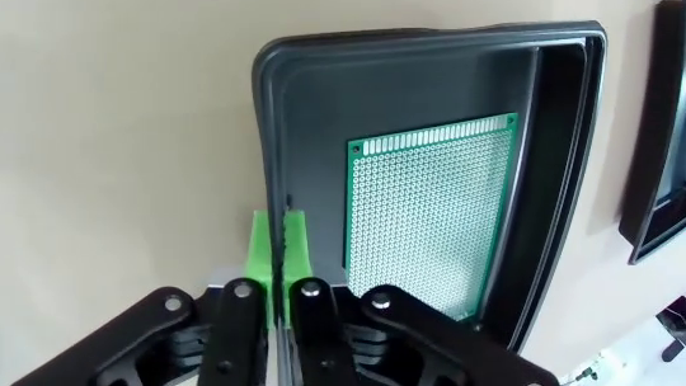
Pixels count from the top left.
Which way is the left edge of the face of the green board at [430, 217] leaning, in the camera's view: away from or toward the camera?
Toward the camera
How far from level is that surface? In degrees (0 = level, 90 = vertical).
2 degrees
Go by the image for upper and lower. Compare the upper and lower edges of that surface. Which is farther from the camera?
The lower edge
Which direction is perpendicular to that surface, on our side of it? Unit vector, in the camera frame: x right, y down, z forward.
(0.30, 0.52, -0.80)
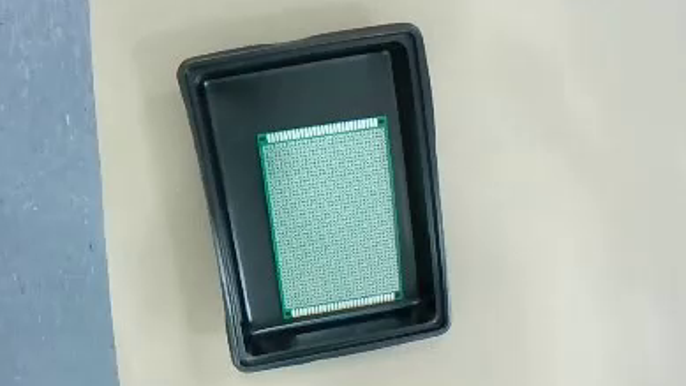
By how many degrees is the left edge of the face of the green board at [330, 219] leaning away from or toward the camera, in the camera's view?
10 degrees toward the camera
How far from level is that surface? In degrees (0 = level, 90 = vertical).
1 degree
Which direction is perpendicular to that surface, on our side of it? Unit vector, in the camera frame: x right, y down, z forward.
(0.19, 0.20, -0.96)
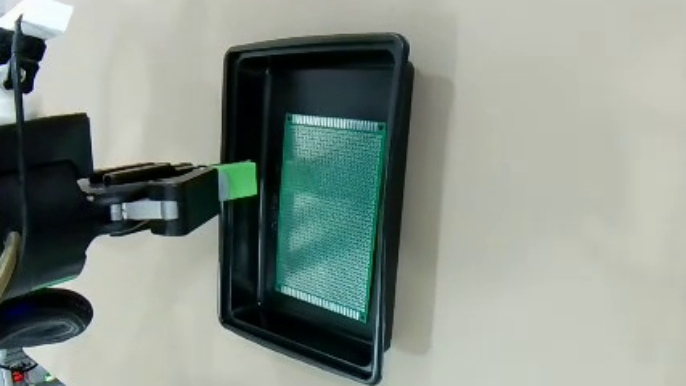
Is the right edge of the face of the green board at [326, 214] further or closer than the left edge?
Closer
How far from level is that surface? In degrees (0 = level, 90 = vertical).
0 degrees
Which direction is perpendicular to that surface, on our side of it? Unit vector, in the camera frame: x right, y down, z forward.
(-0.65, 0.06, -0.76)
